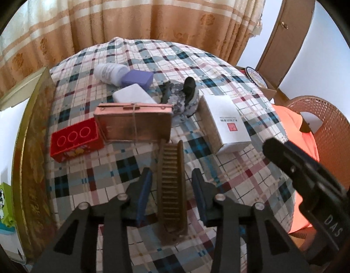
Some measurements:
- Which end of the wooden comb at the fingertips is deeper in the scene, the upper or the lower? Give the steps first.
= Ends: lower (174, 235); upper (169, 140)
Axis, upper to lower (right, down, forward): x=0.06, y=0.77, z=-0.64
Result: Upper
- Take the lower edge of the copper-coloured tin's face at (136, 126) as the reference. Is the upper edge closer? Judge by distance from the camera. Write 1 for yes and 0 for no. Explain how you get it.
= Normal (right, down, forward): x=0.09, y=0.74, z=-0.66
Result: 1
